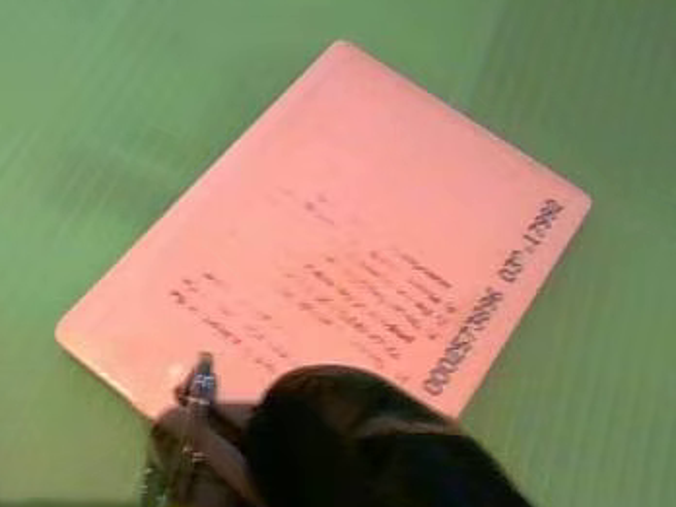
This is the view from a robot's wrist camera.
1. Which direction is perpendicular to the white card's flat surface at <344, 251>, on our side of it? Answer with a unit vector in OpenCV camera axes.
x=0.35, y=-0.50, z=-0.79
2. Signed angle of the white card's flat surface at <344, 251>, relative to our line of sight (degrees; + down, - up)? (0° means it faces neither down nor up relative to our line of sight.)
-33
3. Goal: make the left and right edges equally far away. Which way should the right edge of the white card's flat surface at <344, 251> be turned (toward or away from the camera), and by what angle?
Turn it toward the camera by 24 degrees
